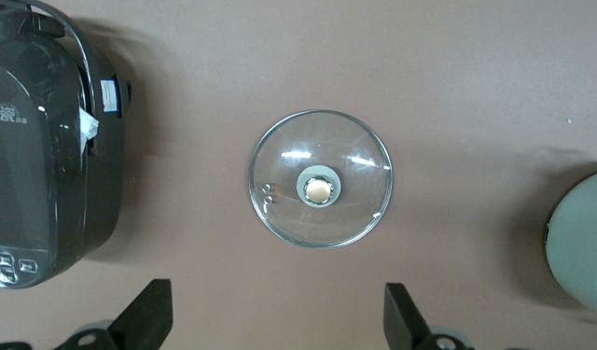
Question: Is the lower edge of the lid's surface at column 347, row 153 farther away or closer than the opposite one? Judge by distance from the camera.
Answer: farther away

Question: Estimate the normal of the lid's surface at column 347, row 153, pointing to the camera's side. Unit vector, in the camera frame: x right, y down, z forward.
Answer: [-0.07, 0.20, -0.98]

